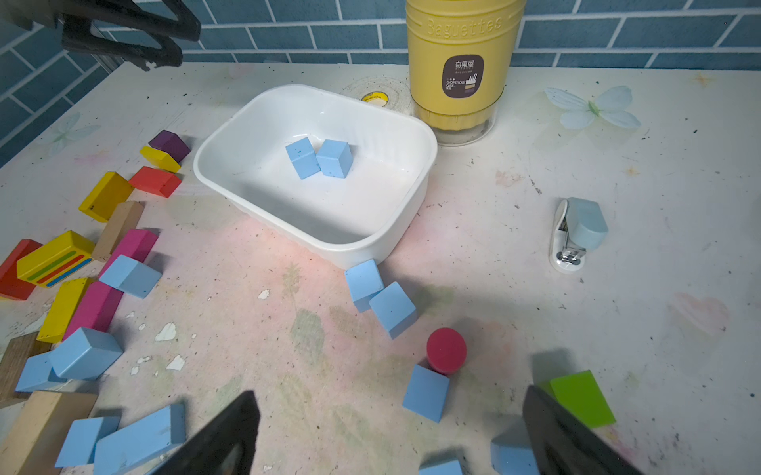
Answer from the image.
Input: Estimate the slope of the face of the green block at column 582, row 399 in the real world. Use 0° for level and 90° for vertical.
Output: 2°
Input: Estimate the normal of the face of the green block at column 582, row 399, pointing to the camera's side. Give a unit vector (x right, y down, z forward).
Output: [-0.13, -0.57, -0.81]
